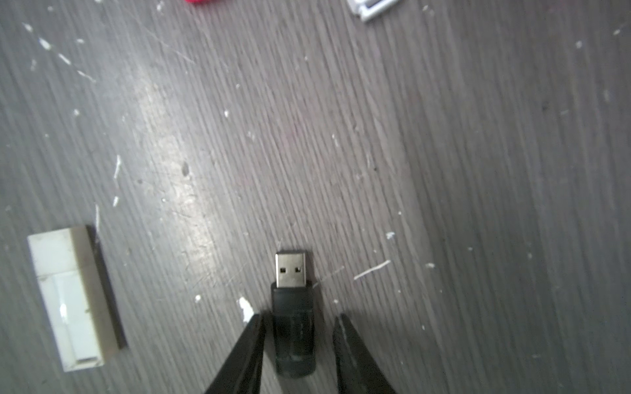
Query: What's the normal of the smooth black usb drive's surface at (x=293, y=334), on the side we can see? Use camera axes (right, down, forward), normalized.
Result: [0.06, -0.01, -1.00]
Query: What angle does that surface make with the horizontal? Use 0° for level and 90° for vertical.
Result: 6°
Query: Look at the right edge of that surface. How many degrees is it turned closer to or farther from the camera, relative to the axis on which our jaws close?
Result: 1° farther
